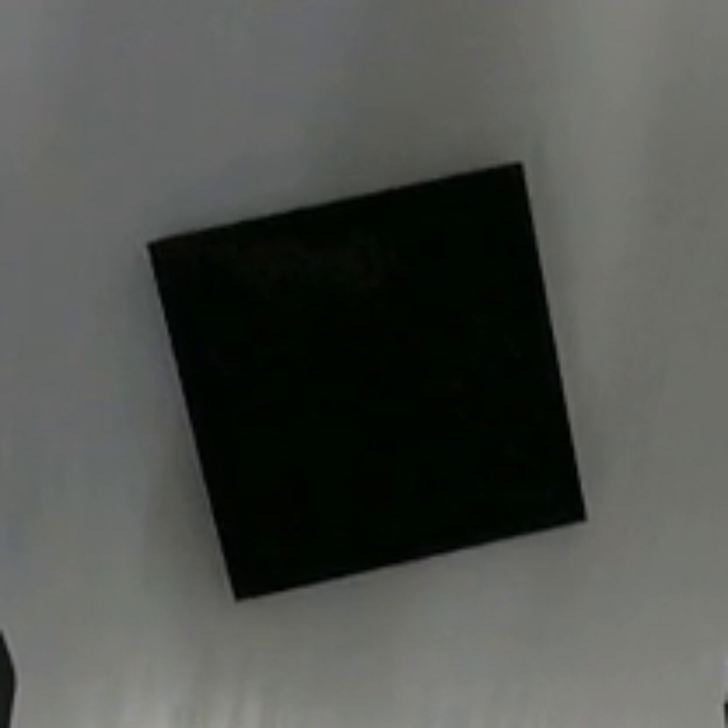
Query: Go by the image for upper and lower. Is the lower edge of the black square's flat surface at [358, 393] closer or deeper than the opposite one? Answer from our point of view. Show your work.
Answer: Normal (right, down, forward): x=0.08, y=0.13, z=-0.99
Result: Deeper
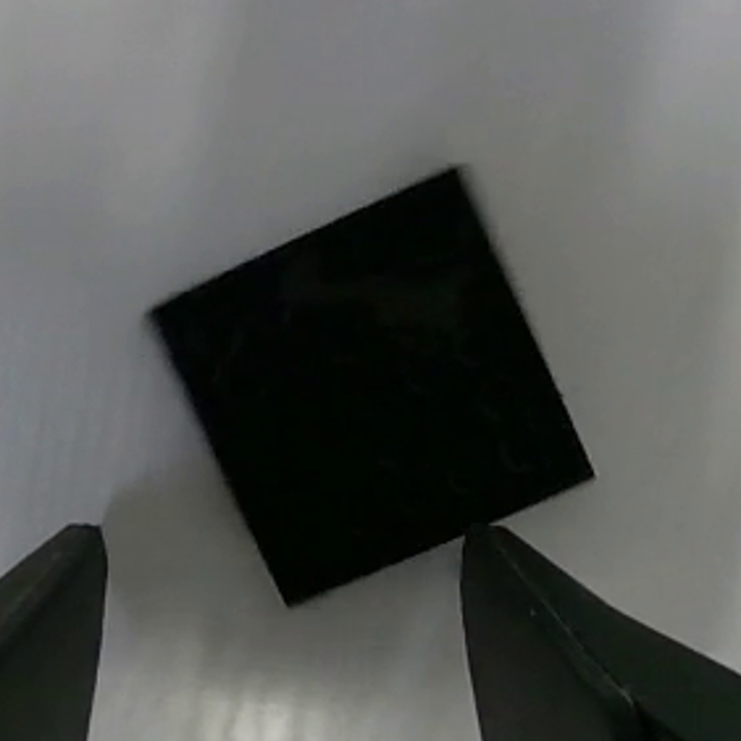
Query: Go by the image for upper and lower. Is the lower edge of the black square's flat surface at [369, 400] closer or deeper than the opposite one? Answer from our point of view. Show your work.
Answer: Normal (right, down, forward): x=0.00, y=0.16, z=-0.99
Result: Deeper
